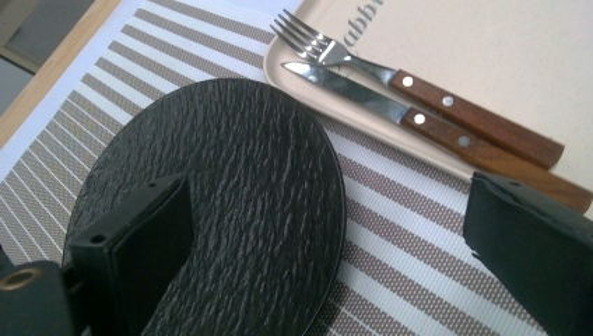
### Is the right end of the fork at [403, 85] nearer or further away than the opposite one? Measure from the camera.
Nearer

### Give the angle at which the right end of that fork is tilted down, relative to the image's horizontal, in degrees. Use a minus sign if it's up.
24

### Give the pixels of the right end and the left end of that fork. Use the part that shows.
[561, 156] and [270, 25]

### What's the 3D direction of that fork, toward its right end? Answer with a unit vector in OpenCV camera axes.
x=0.69, y=0.52, z=-0.50

